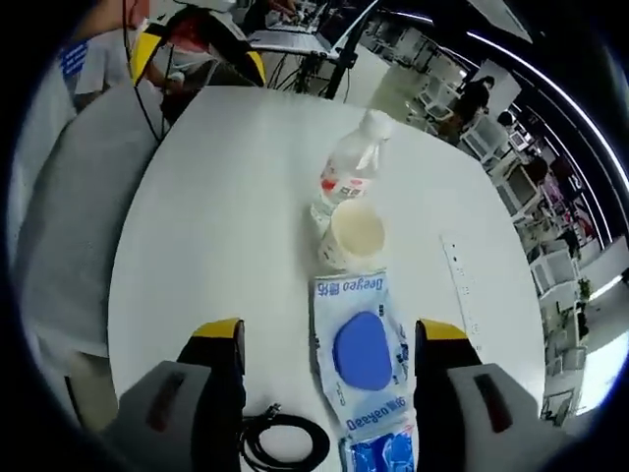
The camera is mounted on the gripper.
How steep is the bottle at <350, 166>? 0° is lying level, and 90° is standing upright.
81°.
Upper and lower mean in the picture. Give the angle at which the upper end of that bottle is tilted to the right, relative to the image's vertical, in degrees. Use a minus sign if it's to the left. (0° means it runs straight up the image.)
34
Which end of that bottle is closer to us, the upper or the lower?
Upper.
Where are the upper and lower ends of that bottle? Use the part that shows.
<386, 114> and <314, 220>
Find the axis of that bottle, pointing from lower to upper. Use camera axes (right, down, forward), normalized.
x=0.38, y=-0.53, z=-0.76
